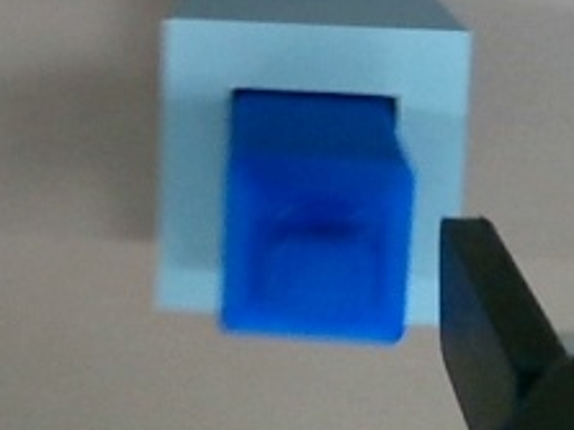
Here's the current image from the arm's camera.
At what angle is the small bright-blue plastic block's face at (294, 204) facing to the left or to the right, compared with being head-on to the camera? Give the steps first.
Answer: Normal (right, down, forward): x=-0.01, y=0.21, z=-0.98
Result: 0°
